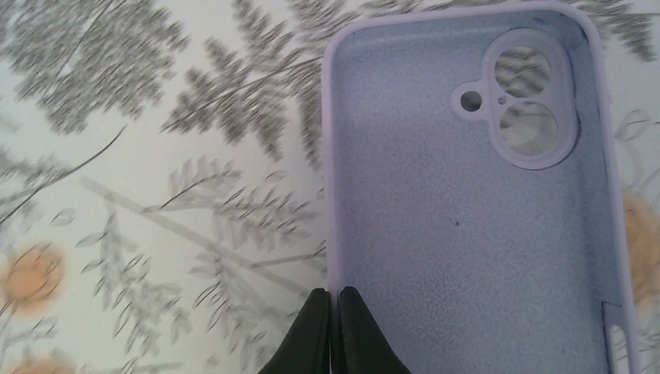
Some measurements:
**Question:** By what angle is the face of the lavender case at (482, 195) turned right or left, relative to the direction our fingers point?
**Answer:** 2 degrees left

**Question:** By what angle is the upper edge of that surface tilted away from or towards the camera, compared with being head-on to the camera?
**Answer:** 5 degrees away

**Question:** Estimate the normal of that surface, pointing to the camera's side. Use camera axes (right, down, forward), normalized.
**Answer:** x=-0.07, y=-0.11, z=-0.99

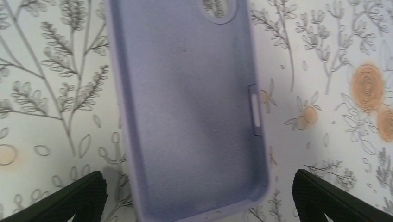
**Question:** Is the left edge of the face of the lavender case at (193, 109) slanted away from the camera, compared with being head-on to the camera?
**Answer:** No

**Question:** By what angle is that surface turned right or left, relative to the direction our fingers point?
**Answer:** 21 degrees right

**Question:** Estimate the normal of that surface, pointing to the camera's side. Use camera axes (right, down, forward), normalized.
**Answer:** x=0.30, y=0.02, z=-0.95

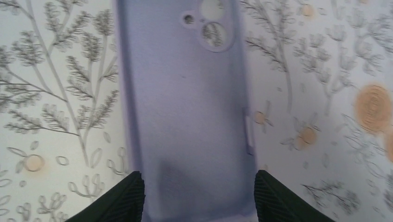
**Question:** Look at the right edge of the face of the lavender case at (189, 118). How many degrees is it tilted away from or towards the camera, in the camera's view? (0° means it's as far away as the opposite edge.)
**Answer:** 9 degrees away

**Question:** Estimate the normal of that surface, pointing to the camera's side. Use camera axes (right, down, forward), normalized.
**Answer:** x=0.19, y=-0.01, z=-0.98

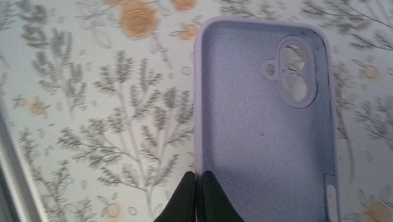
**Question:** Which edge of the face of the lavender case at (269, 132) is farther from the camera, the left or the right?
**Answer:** Right

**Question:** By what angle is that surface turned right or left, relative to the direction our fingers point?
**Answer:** 11 degrees right

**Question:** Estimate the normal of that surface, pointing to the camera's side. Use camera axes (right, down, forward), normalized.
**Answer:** x=0.11, y=-0.17, z=-0.98

